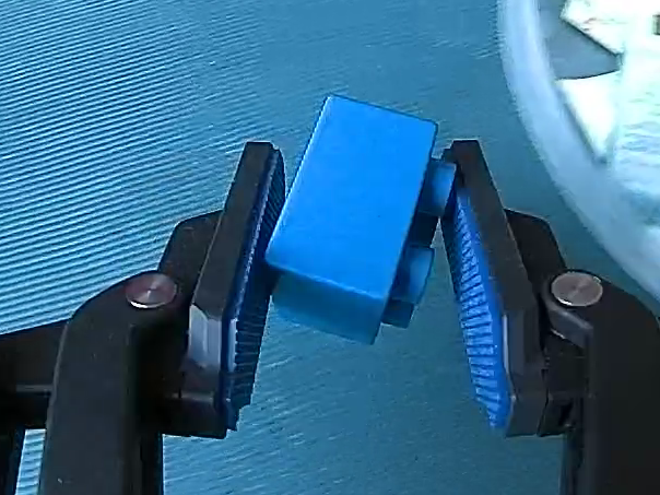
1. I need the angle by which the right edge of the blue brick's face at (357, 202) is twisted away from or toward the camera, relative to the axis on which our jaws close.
2 degrees away
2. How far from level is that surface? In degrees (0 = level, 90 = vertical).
4 degrees
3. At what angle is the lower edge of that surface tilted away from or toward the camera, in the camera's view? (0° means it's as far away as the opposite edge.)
24 degrees toward
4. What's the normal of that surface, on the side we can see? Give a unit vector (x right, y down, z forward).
[0.02, -0.34, -0.94]
